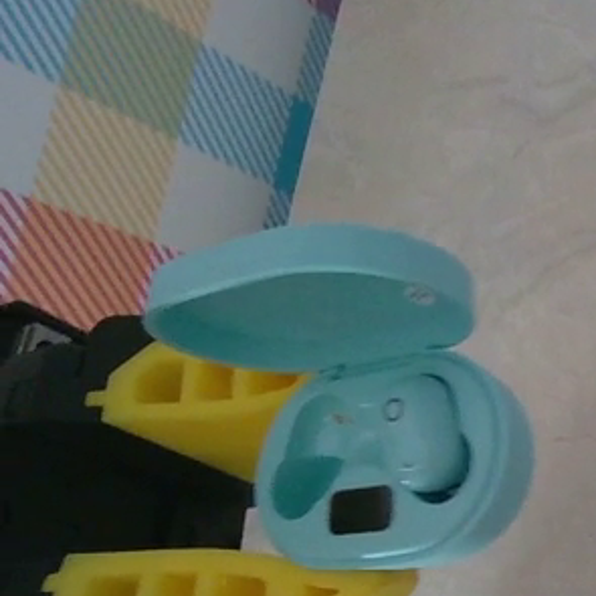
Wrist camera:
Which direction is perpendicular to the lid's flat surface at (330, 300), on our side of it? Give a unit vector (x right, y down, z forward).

(-0.16, 0.87, -0.46)

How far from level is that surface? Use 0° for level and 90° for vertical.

83°.

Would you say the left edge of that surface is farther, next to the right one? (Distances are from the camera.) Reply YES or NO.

YES

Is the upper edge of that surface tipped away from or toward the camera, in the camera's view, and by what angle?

62° toward.

